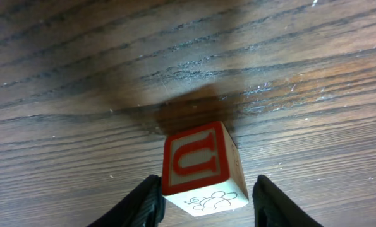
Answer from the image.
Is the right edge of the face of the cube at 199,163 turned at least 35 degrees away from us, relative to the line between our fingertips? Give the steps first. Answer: Normal (right, down, forward): x=-0.41, y=-0.52, z=-0.75
Line between the fingertips: x=1.00, y=0.01, z=-0.07
Result: no
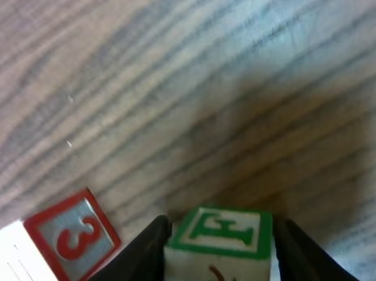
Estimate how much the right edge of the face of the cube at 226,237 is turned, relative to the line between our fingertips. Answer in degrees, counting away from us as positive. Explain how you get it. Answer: Normal (right, down, forward): x=0.00, y=-0.98, z=-0.21
Line between the fingertips: x=0.99, y=0.01, z=-0.17
Result: 1
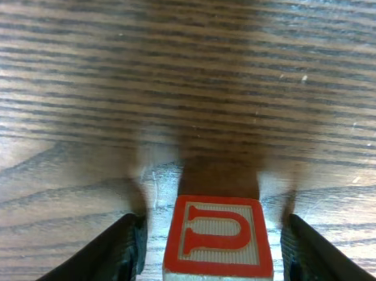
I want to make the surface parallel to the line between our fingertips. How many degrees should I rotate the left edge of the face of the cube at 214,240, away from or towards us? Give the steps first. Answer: Normal (right, down, forward): x=-0.01, y=-0.81, z=-0.59
Line between the fingertips: x=1.00, y=0.01, z=-0.06
Result: turn it away from us by 1 degree
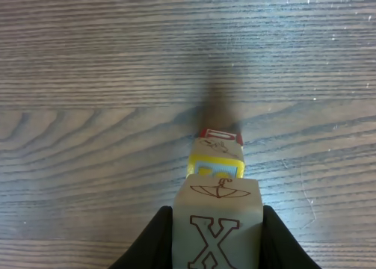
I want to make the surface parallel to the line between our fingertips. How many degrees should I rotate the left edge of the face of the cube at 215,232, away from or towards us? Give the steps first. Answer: Normal (right, down, forward): x=-0.14, y=0.06, z=-0.99
Line between the fingertips: x=1.00, y=0.01, z=-0.09
Result: turn it towards us by 3 degrees
